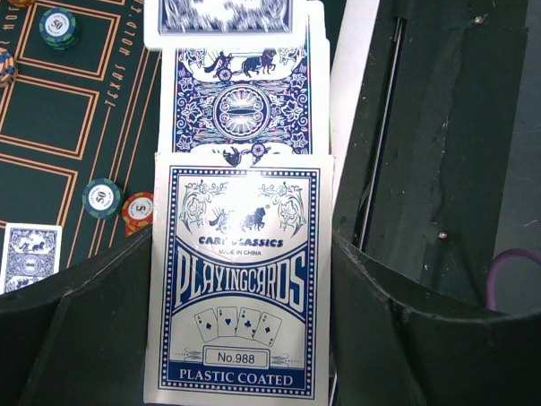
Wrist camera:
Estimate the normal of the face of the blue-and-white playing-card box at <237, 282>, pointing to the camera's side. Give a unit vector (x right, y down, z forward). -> [-0.03, -0.10, -0.99]
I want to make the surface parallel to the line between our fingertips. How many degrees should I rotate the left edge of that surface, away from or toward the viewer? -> turn it 4 deg toward the viewer
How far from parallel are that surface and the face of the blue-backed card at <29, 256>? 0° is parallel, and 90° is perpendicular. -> 4 deg
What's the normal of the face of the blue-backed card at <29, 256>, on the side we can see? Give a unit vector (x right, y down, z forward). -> [0.03, -0.06, -1.00]
